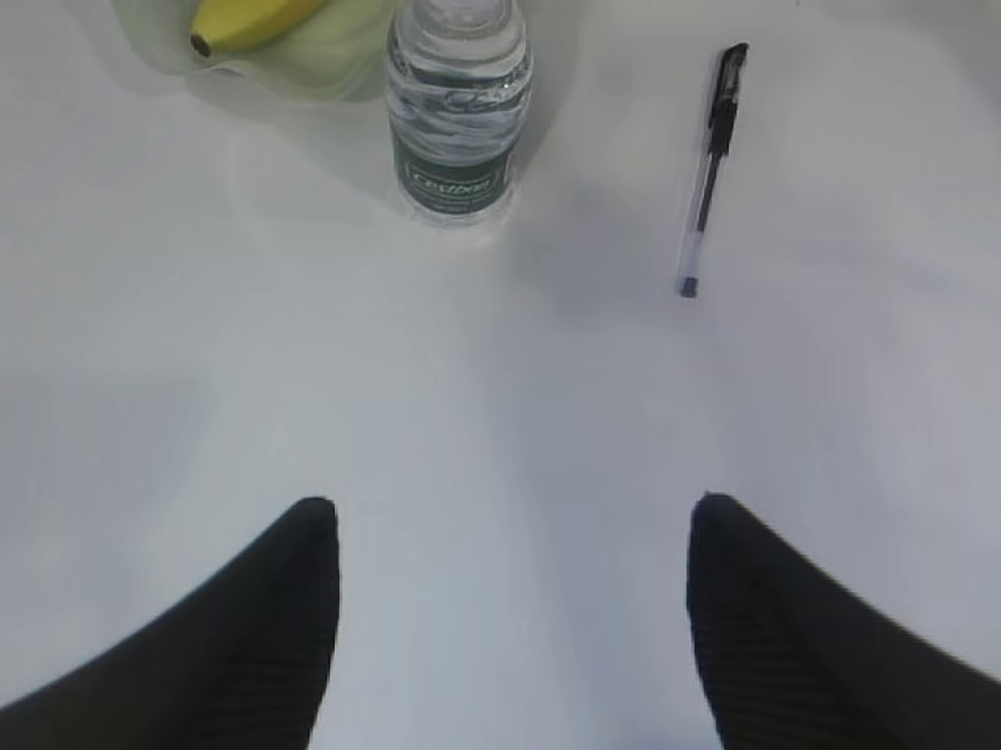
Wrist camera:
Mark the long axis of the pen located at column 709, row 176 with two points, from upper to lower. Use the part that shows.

column 739, row 43 and column 683, row 297

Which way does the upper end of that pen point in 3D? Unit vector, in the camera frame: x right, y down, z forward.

x=0.24, y=-0.96, z=0.14

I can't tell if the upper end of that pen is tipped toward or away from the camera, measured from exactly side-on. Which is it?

away

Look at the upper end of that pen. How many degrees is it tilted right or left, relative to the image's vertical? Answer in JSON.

{"direction": "right", "degrees": 12}

